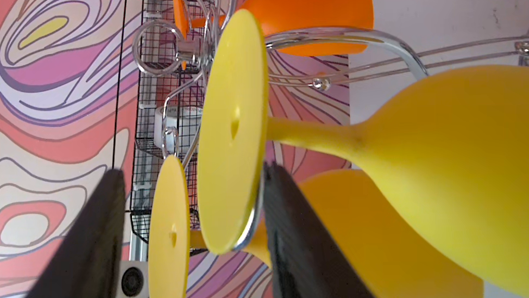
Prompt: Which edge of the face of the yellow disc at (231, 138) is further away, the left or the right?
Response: left

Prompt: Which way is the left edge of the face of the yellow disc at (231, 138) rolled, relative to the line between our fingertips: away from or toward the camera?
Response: away

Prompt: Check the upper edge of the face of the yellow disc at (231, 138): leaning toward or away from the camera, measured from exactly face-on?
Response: away

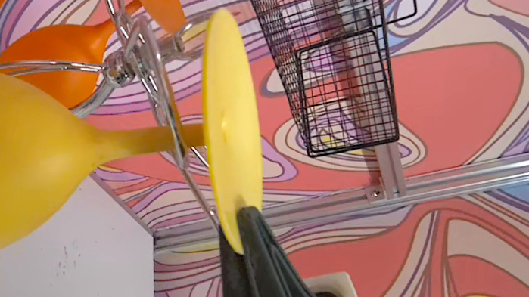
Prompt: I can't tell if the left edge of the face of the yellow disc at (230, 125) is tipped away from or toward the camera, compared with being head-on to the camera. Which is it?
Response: toward

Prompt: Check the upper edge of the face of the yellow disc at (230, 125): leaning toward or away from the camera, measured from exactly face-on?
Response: away

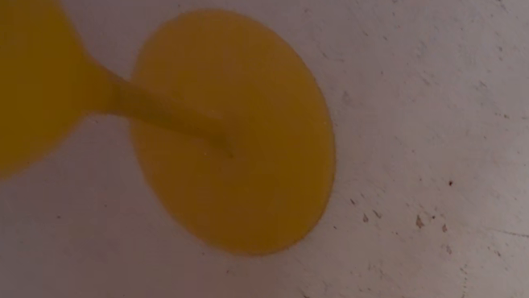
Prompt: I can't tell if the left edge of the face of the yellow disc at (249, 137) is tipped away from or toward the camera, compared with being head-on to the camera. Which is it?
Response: away

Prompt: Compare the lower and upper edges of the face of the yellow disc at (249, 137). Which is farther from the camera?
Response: upper

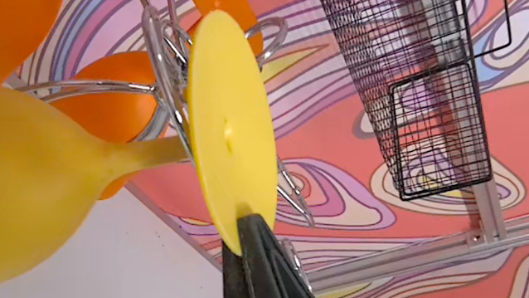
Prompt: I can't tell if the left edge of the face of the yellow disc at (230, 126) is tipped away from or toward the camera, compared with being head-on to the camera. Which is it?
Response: toward

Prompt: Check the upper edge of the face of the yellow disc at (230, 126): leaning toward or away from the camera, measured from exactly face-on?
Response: away

